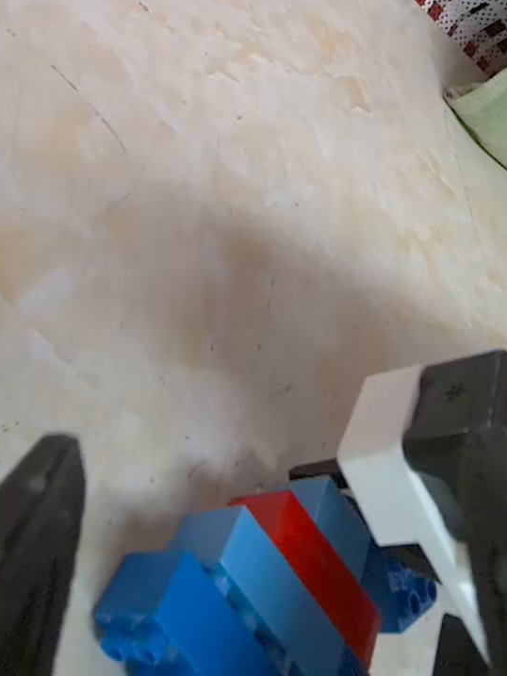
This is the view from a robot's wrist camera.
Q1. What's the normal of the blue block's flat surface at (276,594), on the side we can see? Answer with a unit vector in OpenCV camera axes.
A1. (0.71, -0.21, -0.67)

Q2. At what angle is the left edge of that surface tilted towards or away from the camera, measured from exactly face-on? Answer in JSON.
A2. {"direction": "towards", "degrees": 47}

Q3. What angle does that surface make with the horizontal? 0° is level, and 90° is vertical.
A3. 1°

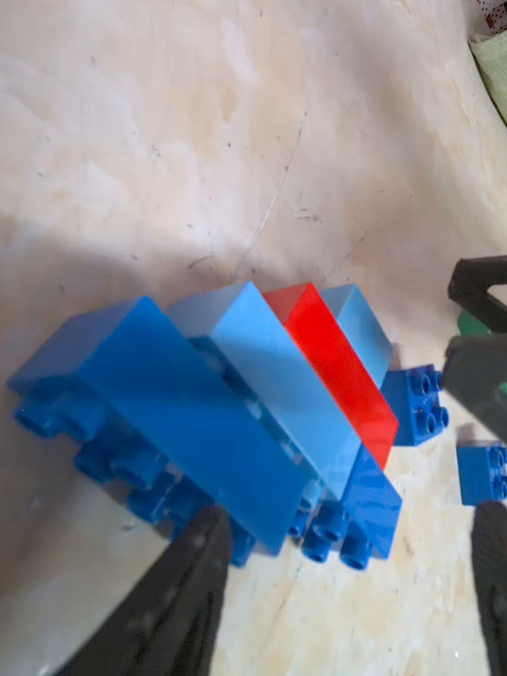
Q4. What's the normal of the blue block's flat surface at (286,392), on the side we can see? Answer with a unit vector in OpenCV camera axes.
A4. (0.66, -0.08, -0.74)

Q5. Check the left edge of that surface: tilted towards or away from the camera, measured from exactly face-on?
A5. Towards

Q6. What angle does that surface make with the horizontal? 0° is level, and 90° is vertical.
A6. 2°

